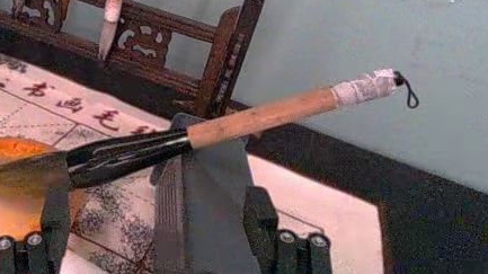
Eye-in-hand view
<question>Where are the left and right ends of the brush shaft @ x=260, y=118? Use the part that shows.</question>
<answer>x=189, y=139 and x=335, y=97</answer>
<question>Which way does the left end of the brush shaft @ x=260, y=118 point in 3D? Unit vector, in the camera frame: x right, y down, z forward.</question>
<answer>(-0.96, 0.29, 0.01)</answer>
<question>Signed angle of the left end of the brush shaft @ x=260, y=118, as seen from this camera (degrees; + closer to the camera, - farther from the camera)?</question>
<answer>2</answer>
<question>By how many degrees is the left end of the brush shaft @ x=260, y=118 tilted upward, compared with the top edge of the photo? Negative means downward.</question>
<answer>-16</answer>
